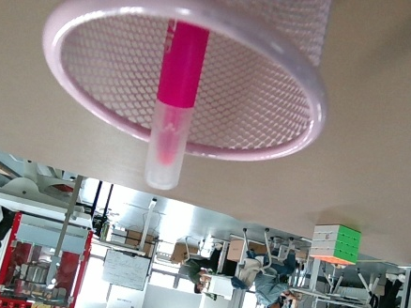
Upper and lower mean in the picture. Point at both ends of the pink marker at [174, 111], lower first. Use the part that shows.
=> [161, 189] and [189, 23]
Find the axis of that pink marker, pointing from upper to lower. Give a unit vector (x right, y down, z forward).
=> x=-0.21, y=0.89, z=0.40
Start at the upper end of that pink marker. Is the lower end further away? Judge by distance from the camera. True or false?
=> true
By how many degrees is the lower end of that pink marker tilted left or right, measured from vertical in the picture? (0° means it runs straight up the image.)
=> left by 10 degrees
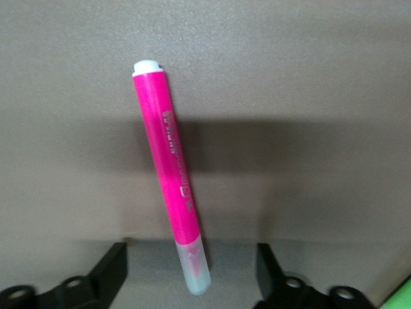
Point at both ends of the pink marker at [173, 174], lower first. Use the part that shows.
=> [200, 294] and [147, 59]
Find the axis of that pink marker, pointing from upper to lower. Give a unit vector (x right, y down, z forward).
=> x=0.17, y=0.95, z=0.27
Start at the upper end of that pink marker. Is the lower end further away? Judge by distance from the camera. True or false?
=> true
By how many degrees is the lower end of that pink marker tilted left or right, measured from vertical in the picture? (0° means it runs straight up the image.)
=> right by 13 degrees
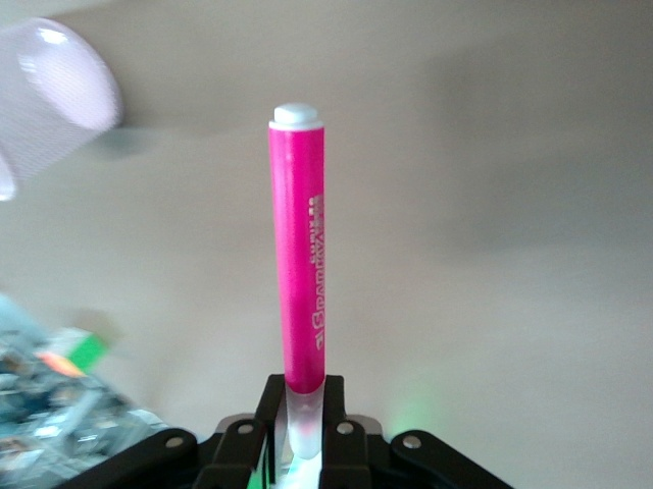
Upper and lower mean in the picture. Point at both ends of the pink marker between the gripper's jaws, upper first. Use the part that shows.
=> [292, 104] and [309, 458]
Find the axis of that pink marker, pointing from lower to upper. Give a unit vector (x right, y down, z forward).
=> x=-0.01, y=-0.89, z=-0.46
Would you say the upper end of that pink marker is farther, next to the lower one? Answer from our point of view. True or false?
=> false
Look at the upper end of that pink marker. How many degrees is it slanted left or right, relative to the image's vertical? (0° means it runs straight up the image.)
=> left by 3 degrees
